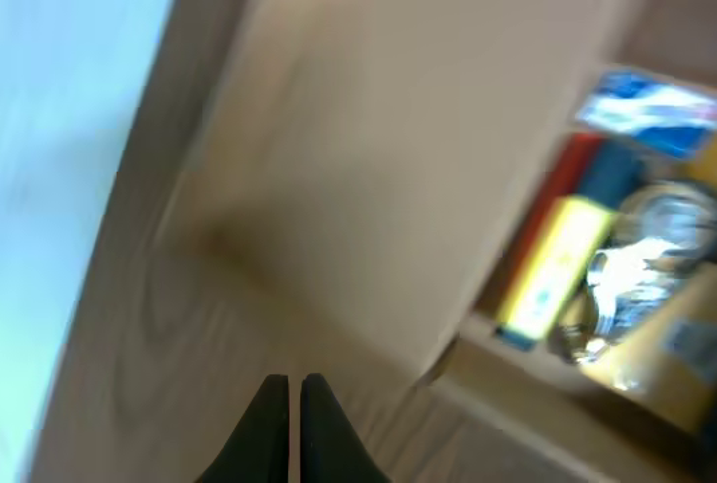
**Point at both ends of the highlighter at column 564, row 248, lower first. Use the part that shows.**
column 506, row 341 and column 628, row 143

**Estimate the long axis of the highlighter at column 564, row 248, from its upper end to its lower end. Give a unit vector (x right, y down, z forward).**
x=-0.48, y=0.87, z=0.04

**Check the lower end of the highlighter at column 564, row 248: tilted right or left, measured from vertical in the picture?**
Left.

